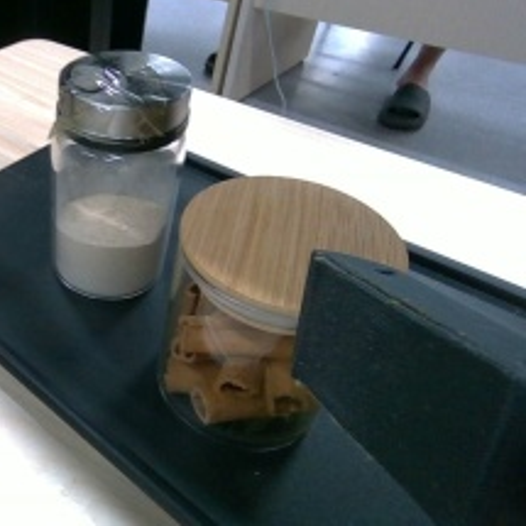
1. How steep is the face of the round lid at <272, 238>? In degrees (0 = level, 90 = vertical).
5°.
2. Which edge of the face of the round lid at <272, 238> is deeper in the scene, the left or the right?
Right.
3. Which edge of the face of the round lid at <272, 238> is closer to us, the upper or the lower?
Lower.
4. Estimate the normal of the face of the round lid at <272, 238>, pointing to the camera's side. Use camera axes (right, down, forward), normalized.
(0.27, -0.70, -0.67)
